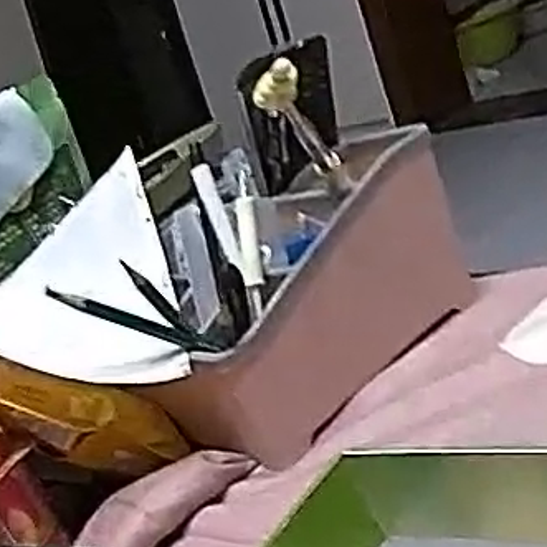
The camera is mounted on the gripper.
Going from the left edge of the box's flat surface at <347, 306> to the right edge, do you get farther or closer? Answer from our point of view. farther
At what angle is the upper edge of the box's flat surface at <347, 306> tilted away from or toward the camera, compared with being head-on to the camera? 5 deg toward
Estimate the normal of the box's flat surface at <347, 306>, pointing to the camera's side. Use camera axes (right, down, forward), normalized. [0.56, 0.04, -0.83]
